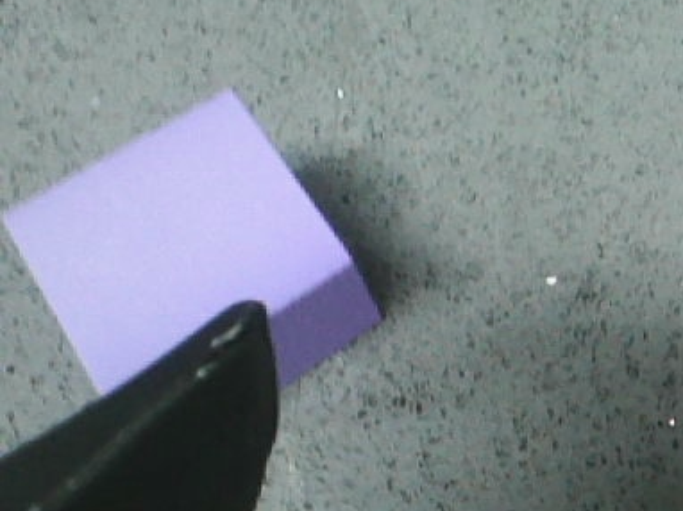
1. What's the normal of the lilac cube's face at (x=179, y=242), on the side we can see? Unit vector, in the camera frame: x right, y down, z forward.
(-0.15, -0.30, -0.94)
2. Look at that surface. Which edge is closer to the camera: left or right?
The right edge
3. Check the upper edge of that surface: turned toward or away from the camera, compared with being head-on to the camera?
Away from the camera
